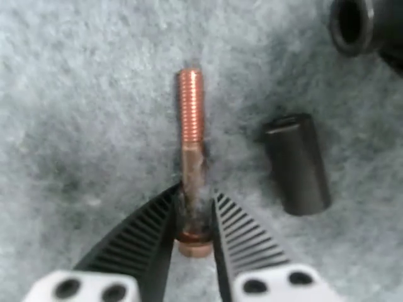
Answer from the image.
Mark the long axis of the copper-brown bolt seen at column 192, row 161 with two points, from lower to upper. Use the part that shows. column 193, row 256 and column 191, row 68
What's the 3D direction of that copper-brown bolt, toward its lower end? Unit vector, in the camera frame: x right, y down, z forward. (0.01, 1.00, 0.09)
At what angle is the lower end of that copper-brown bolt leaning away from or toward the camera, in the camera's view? 8° away from the camera
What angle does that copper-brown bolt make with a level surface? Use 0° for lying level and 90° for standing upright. 10°
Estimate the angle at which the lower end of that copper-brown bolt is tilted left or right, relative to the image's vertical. 1° right
